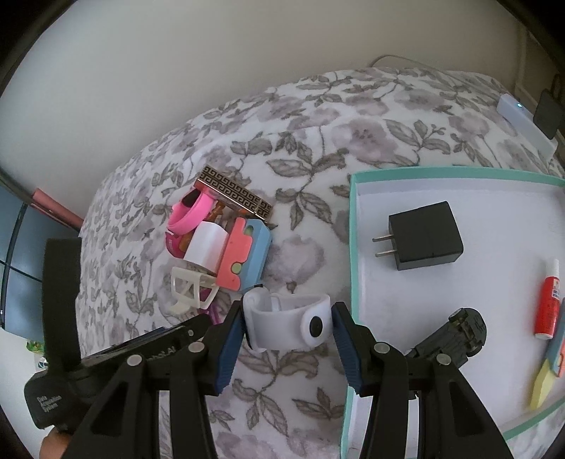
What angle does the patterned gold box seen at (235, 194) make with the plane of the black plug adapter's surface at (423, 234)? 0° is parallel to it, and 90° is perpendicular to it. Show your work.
Ends: right (270, 217); left (200, 171)
Axis, left to right (right, down, forward): [0.77, 0.51, 0.38]
Other normal: [-0.47, -0.39, -0.79]
Result: 59°.
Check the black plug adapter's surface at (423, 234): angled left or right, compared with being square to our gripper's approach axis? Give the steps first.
Normal (right, down, forward): [-0.47, -0.39, -0.79]
Fingers: [0.02, -0.17, 0.99]
Result: Left.
